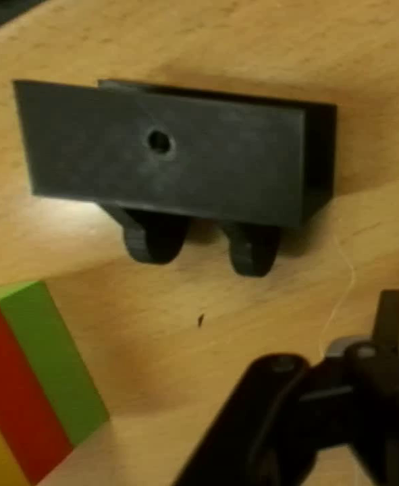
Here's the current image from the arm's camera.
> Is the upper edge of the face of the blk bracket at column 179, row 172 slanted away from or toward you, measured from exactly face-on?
toward me
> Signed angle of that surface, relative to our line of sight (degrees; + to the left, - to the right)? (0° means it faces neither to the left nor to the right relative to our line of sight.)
29
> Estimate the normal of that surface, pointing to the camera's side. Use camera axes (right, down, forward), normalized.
x=-0.43, y=0.36, z=-0.83
